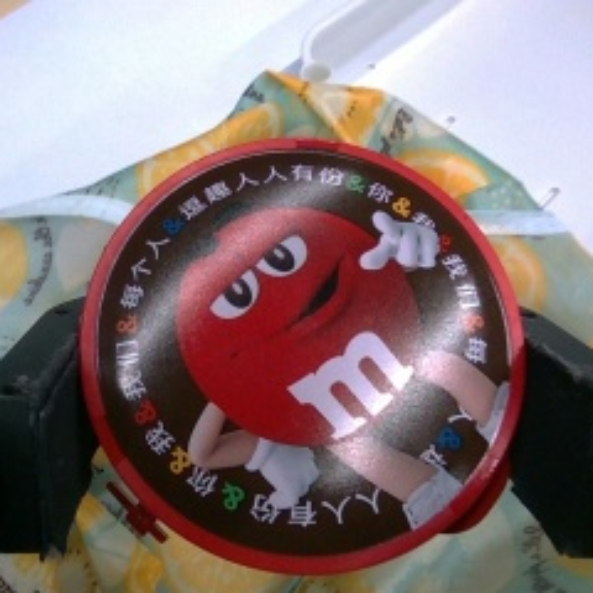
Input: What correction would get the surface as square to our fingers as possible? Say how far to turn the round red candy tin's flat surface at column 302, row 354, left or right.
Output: turn it 1 degree right
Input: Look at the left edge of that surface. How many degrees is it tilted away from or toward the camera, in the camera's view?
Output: 6 degrees toward
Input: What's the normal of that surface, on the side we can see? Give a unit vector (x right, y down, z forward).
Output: [0.09, -0.19, -0.98]
